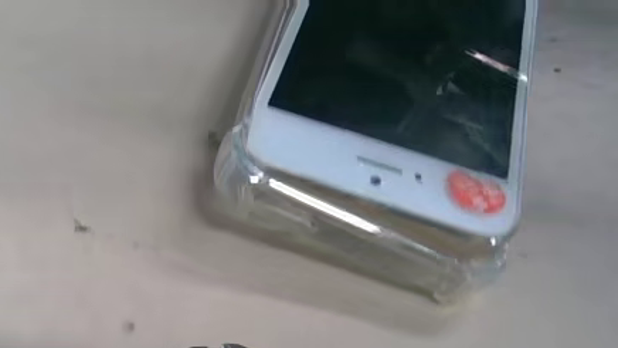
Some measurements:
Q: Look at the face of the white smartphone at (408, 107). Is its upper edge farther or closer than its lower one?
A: farther
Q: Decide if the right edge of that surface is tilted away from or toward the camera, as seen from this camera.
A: away from the camera
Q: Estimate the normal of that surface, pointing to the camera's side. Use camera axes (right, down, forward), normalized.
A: [0.28, -0.66, -0.70]
